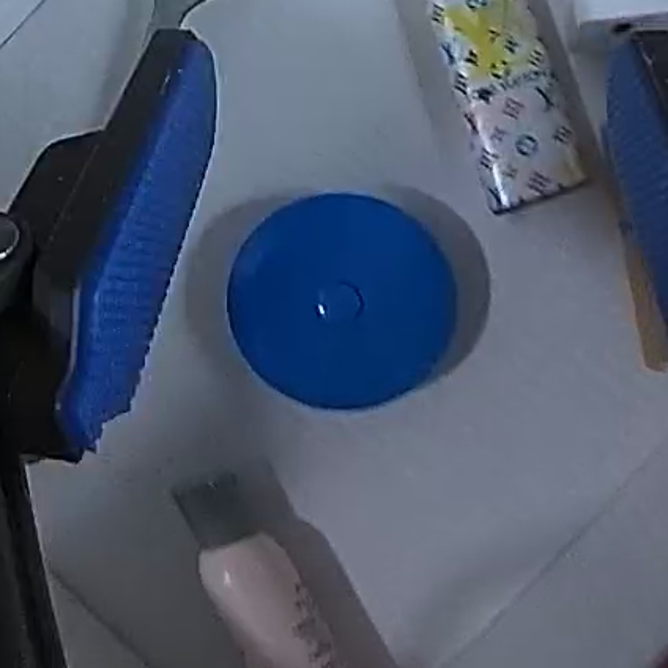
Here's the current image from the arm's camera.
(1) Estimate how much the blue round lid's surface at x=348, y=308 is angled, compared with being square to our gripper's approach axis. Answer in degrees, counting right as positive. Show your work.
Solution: Normal (right, down, forward): (-0.12, 0.06, -0.99)
Fingers: (0.06, -0.72, 0.69)
Result: -4
